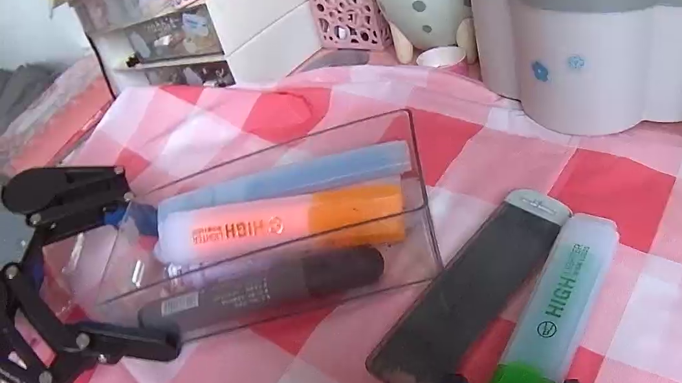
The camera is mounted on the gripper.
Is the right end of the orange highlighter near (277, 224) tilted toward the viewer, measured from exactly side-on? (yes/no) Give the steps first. Ends: right (403, 206); left (154, 246)
Axis, left to right (right, down, forward): (0.98, -0.13, -0.17)
Result: Yes.
